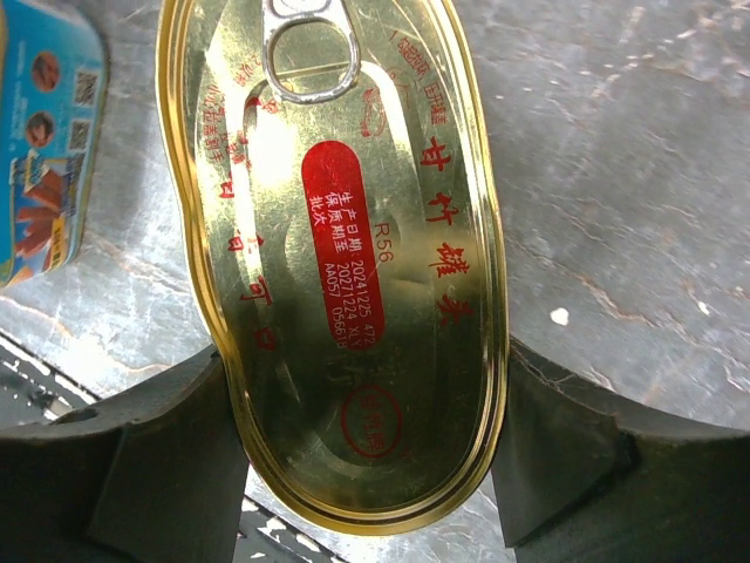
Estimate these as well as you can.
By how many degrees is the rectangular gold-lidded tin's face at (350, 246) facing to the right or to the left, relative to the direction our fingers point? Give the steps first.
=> Normal (right, down, forward): [-0.05, 0.18, -0.98]
Fingers: [0.00, -0.77, 0.63]
Result: 4 deg to the left
